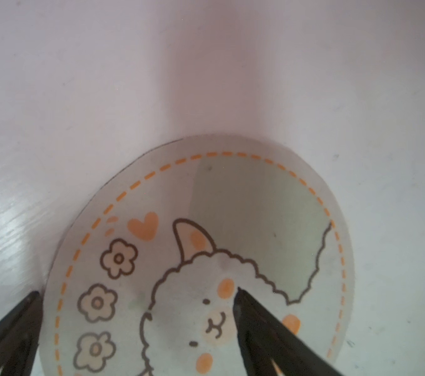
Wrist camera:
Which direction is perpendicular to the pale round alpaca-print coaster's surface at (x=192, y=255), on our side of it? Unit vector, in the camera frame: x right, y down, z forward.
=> x=0.50, y=0.12, z=-0.86
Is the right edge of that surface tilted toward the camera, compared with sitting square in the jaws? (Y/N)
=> N
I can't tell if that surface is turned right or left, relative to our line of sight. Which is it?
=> right
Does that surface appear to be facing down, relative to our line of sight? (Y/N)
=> Y
